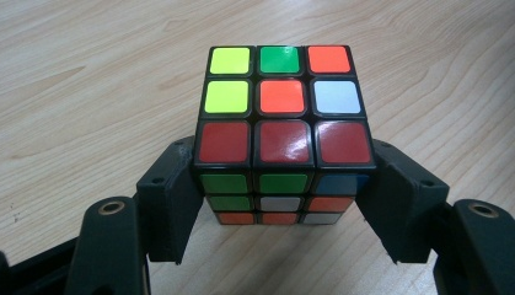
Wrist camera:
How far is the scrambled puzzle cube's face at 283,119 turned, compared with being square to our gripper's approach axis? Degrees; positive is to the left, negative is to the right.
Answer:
2
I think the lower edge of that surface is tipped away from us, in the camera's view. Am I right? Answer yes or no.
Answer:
no
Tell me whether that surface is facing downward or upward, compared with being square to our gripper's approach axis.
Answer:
up
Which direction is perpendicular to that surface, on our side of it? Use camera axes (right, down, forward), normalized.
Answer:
[-0.02, -0.46, -0.89]
